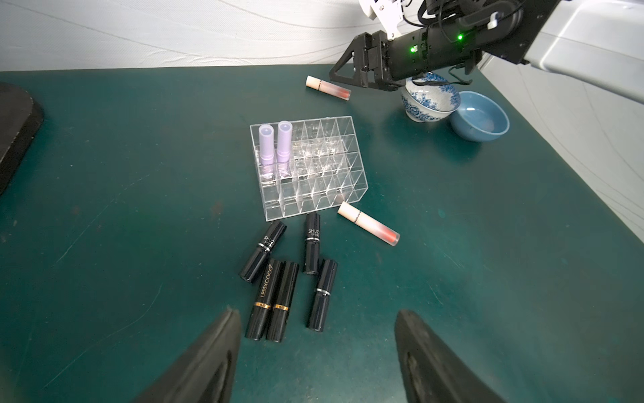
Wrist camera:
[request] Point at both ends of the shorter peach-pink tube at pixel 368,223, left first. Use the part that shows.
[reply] 340,206 and 398,241
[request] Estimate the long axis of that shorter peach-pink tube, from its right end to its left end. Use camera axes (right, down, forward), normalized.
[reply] x=-0.86, y=-0.50, z=0.08
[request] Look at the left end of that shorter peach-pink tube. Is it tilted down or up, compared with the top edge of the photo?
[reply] up
